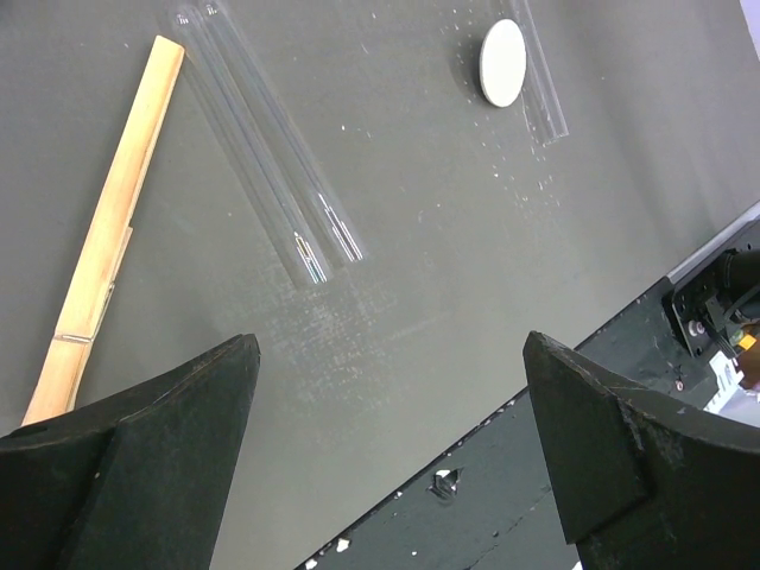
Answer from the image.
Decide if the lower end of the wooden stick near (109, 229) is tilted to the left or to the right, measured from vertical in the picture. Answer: left
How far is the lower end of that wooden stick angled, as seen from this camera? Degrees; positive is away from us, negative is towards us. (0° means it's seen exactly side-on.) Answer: -16
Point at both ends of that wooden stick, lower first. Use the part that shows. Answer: (45, 426) and (171, 41)
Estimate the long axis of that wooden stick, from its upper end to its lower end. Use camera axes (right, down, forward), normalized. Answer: (-0.15, 0.95, -0.26)
